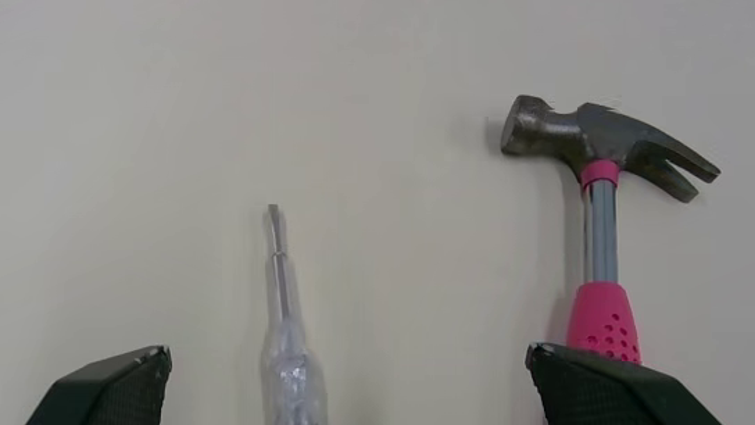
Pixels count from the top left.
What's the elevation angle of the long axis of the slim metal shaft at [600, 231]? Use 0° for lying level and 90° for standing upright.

3°

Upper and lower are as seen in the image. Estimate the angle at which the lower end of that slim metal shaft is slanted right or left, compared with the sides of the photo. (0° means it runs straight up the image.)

Right by 1°

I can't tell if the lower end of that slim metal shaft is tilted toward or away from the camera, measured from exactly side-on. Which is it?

Toward

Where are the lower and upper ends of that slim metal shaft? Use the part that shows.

[601, 281] and [599, 180]

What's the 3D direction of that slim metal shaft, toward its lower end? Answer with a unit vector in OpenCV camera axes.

x=-0.18, y=0.74, z=-0.65

